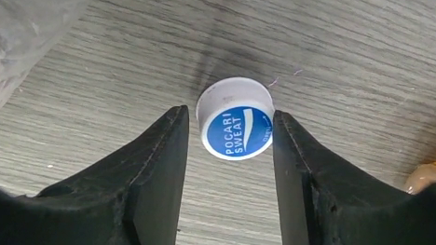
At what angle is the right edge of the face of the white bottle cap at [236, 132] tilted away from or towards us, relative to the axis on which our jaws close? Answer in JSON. {"direction": "away", "degrees": 11}
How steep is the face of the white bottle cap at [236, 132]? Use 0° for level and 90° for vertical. 11°.
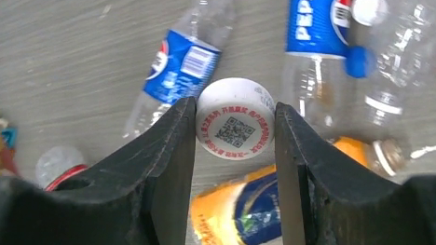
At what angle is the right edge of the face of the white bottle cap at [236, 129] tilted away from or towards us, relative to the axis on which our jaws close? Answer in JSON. {"direction": "away", "degrees": 2}
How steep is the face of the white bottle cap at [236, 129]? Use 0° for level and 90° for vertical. 45°.
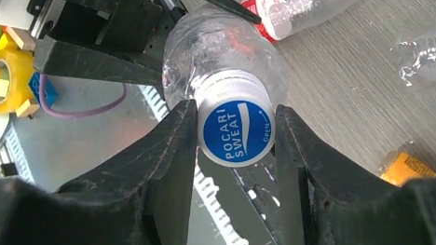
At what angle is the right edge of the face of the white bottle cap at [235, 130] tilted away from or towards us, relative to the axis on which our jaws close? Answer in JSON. {"direction": "away", "degrees": 2}
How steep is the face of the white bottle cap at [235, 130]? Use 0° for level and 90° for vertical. 37°.
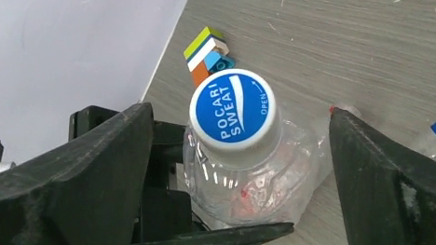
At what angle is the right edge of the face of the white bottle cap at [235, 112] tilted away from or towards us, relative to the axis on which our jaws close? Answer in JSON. {"direction": "towards", "degrees": 6}
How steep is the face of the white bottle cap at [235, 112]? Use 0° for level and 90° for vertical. 37°.
